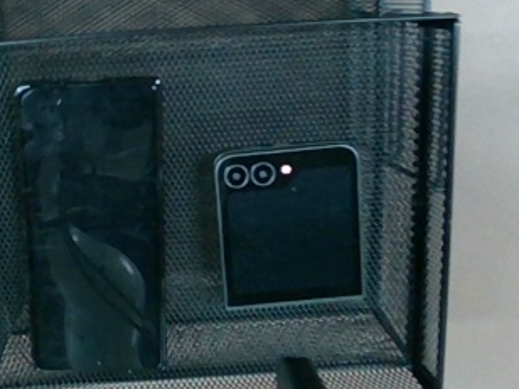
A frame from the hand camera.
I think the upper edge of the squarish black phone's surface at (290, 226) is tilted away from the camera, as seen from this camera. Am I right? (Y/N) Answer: N
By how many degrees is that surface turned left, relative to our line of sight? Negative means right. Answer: -12
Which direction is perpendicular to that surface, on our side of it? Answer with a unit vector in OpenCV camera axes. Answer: [0.16, 0.28, -0.95]
